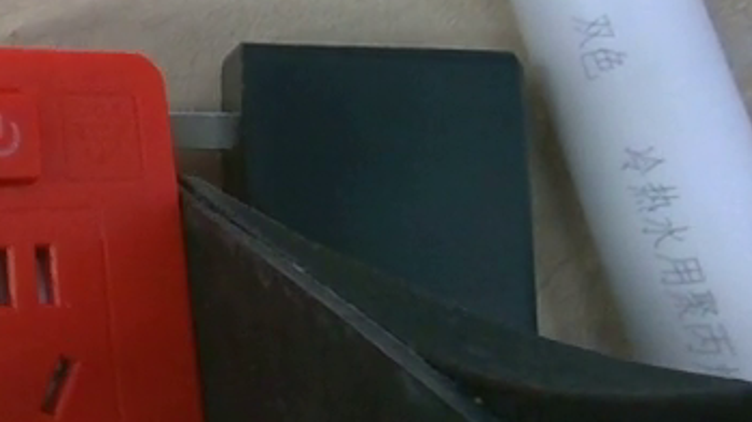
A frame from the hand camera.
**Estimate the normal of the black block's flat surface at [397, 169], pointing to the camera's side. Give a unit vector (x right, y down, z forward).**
(0.25, -0.02, -0.97)

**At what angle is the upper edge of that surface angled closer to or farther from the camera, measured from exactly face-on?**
3 deg farther

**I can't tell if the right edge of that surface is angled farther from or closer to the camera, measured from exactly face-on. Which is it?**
farther

